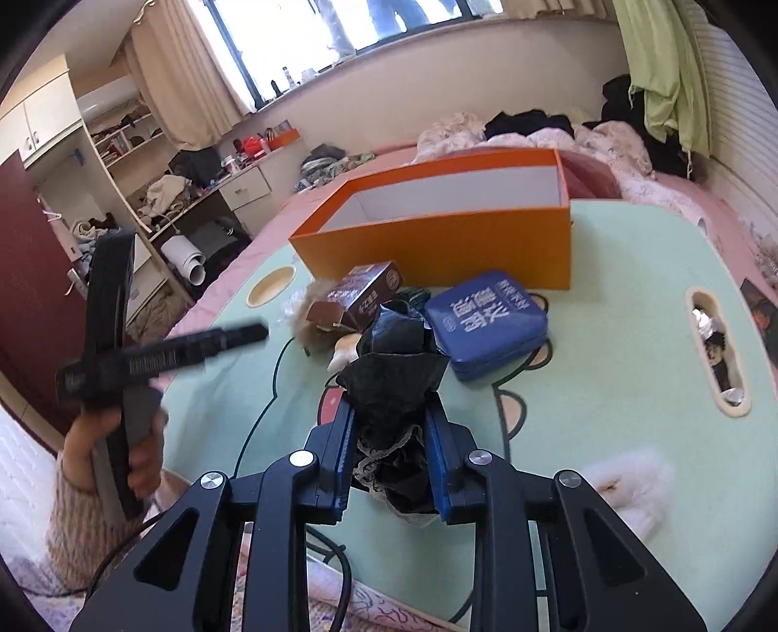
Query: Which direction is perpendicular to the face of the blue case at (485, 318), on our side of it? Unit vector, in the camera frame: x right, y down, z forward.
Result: (-0.36, -0.67, -0.65)
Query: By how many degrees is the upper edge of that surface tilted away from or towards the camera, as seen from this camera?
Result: 42 degrees away from the camera
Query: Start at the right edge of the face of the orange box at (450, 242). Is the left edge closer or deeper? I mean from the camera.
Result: Deeper
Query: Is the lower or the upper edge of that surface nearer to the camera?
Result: The upper edge
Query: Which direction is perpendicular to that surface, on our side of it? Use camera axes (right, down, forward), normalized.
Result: (-0.36, 0.76, -0.54)
